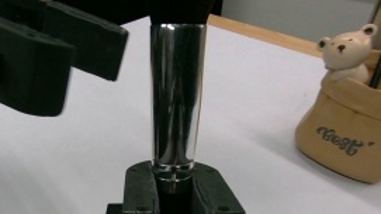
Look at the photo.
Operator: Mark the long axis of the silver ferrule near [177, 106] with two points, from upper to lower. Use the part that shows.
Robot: [183, 23] and [171, 181]
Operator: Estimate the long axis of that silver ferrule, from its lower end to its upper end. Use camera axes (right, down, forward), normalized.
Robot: x=0.08, y=-0.97, z=-0.24
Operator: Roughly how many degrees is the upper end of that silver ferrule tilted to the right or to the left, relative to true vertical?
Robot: 4 degrees to the right.
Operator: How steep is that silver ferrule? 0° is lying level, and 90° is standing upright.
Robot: 72 degrees.
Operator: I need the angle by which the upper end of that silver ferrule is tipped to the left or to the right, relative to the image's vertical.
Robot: 5 degrees to the right.
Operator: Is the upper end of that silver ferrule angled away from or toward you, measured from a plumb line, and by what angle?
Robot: 18 degrees away from me.
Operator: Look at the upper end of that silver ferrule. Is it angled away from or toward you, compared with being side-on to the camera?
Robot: Toward me.
